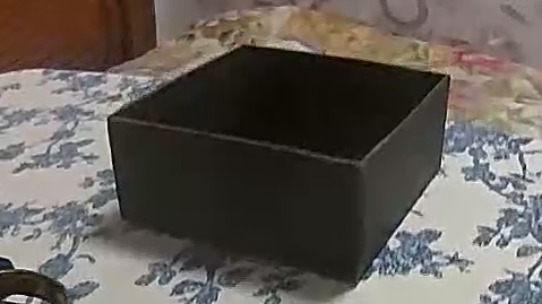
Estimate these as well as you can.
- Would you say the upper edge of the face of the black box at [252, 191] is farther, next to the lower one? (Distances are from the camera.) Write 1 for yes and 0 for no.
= 0
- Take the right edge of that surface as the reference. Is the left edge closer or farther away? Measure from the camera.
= Farther away.
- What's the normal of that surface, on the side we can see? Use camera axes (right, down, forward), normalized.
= x=-0.47, y=0.41, z=-0.78
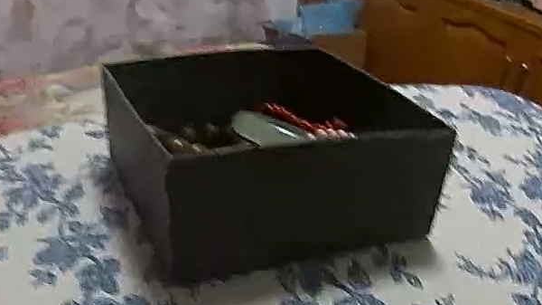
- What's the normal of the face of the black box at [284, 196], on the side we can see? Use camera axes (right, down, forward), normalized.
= x=0.41, y=0.44, z=-0.80
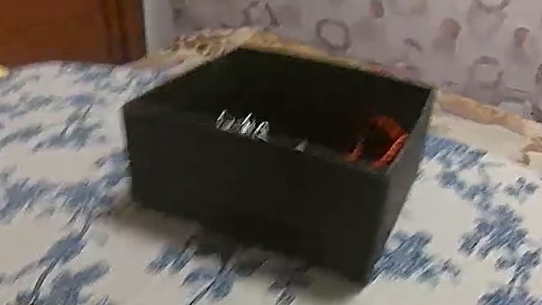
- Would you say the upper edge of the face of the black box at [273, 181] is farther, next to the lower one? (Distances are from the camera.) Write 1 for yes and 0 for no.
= 0
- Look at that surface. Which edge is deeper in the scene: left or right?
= Left.
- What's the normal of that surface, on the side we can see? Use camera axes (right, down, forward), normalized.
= x=-0.42, y=0.41, z=-0.81
